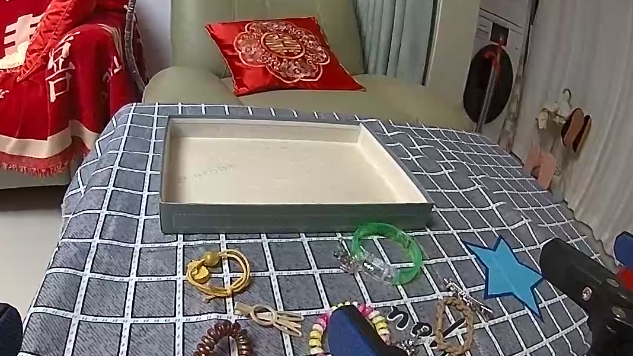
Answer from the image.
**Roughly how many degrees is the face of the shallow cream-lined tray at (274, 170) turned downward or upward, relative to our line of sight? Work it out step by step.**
Normal (right, down, forward): [0.20, -0.85, -0.49]
Result: up by 60°

